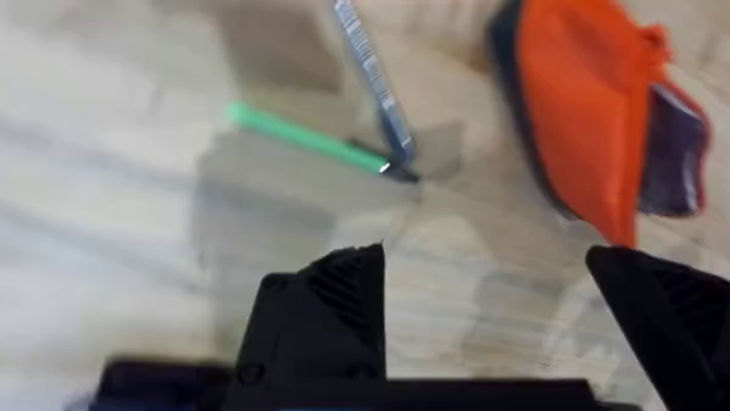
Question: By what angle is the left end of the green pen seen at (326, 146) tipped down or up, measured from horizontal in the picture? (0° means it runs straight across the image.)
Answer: Up by 20 degrees.

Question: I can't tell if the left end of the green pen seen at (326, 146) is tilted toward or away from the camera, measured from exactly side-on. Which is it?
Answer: Toward the camera.

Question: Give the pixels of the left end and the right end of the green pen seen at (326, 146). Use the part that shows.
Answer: (227, 109) and (418, 180)

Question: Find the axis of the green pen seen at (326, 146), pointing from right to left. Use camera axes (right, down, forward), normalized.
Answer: x=-0.88, y=-0.28, z=-0.39

